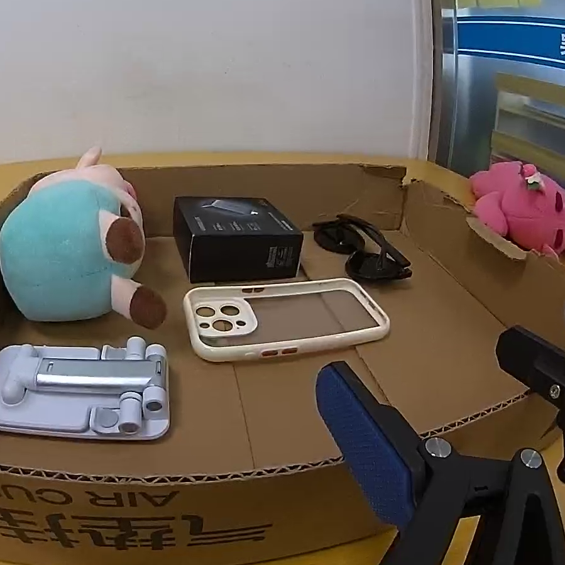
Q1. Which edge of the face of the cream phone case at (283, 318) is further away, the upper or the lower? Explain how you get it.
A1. Normal (right, down, forward): [0.14, -0.86, -0.49]
Result: The upper edge.

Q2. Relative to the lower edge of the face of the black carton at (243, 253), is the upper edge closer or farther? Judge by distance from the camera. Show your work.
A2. Normal (right, down, forward): [0.37, 0.45, -0.82]
Result: Closer.

